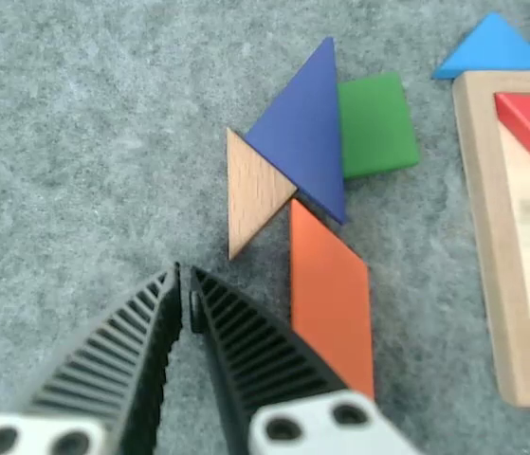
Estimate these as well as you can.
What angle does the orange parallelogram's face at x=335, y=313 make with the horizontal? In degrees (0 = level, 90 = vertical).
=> 3 deg.
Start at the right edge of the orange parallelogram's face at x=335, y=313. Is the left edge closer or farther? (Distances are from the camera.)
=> Closer.
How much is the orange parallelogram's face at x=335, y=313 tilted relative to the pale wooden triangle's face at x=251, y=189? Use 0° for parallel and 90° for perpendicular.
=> 6 deg.
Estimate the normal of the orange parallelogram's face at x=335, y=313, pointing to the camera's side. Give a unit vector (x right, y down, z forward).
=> [0.19, -0.21, -0.96]
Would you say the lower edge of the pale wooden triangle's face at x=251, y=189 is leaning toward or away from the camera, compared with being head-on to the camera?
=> Toward.
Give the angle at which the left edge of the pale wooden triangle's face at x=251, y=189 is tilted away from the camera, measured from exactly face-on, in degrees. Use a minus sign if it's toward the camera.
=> -6
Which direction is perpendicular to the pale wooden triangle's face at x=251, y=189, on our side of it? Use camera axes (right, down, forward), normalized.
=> [0.14, -0.13, -0.98]
